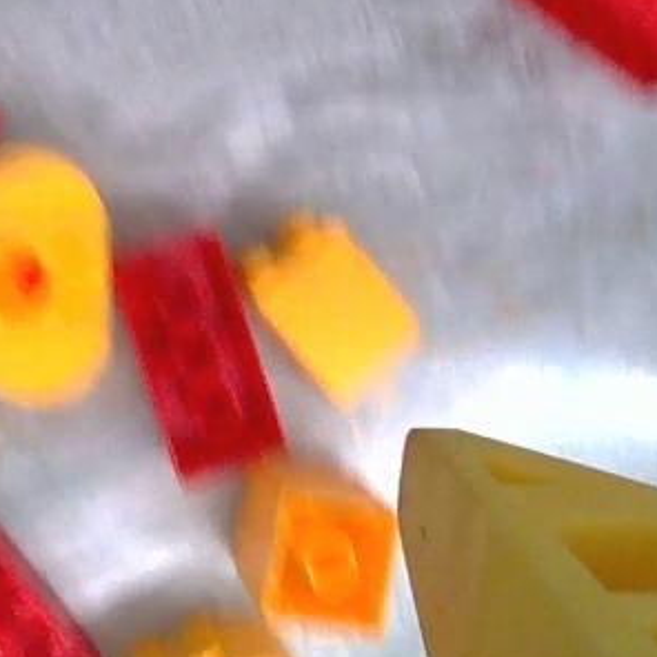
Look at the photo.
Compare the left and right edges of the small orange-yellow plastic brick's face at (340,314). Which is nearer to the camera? left
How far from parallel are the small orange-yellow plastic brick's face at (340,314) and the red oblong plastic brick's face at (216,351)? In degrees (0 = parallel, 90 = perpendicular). 1 degree
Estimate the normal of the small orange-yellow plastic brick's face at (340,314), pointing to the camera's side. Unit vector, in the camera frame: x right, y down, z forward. x=0.30, y=0.13, z=-0.95
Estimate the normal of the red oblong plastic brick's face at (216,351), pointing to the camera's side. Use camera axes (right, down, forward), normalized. x=0.28, y=0.14, z=-0.95
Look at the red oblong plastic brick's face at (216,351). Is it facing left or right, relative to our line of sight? right
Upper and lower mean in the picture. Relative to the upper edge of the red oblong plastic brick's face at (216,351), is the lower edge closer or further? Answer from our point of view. further
